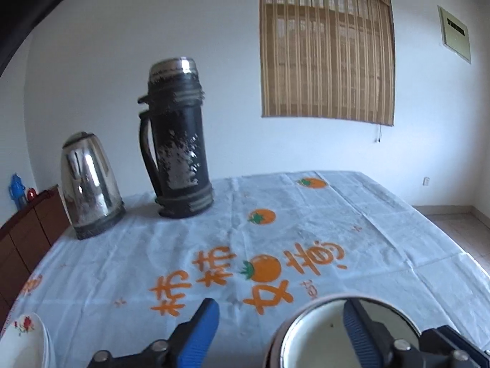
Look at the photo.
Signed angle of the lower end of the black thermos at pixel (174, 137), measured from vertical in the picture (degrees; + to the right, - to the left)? 6
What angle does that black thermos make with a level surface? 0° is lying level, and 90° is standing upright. 89°
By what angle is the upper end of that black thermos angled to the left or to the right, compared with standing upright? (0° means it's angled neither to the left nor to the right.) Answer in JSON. {"direction": "right", "degrees": 1}
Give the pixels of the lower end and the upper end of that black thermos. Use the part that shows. (187, 217) and (169, 58)
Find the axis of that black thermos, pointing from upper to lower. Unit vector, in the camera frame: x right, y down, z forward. x=0.07, y=0.95, z=0.32
